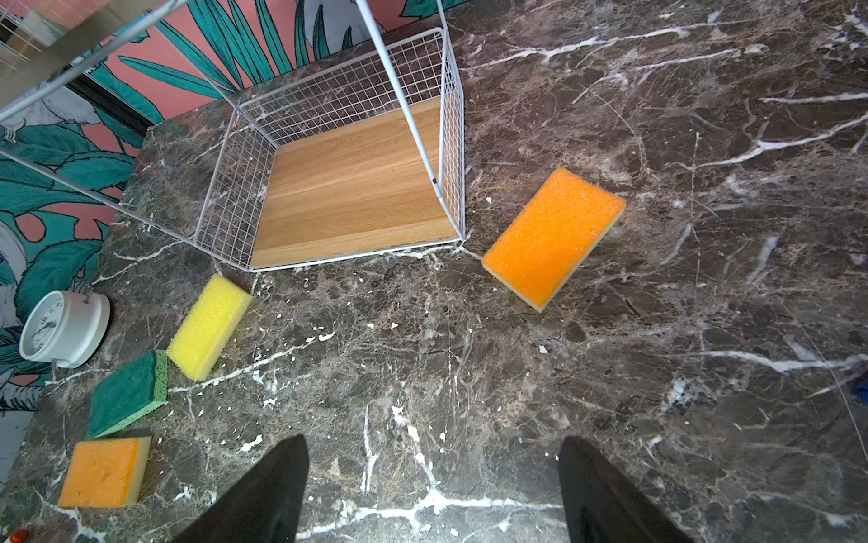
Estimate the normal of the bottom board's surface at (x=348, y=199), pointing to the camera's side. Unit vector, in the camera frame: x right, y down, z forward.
[-0.32, -0.36, -0.87]
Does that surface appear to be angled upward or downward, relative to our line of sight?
upward
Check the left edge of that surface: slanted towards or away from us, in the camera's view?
away from us
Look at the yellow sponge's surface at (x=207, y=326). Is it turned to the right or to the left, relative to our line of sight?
to the left
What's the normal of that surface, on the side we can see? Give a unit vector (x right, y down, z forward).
[-0.27, -0.35, -0.90]
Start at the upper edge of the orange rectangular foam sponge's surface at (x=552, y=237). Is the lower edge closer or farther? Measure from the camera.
closer
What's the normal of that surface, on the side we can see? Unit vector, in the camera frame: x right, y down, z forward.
[-0.33, -0.34, -0.88]
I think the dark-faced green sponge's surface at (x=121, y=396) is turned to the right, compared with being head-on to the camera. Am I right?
no
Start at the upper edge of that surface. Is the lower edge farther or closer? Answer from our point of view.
closer
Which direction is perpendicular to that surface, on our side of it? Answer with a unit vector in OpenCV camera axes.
[-0.32, -0.34, -0.89]
